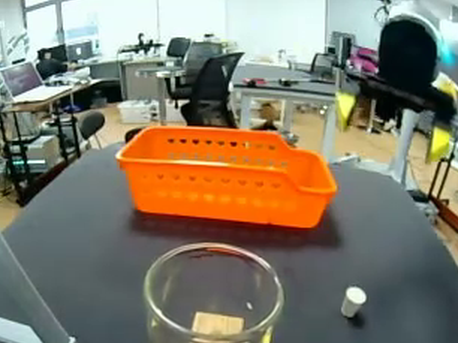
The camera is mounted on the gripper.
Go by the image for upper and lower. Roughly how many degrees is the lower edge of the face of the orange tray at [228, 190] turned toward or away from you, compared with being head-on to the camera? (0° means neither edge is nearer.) away from me by 36°
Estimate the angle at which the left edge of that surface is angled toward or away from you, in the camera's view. away from me by 7°
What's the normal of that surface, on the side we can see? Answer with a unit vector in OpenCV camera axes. [-0.09, 0.54, -0.84]
